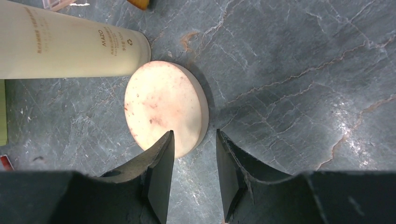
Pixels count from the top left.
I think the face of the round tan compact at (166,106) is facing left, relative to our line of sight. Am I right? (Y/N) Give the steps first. Normal (right, down, forward): (-0.49, 0.17, -0.85)
Result: Y
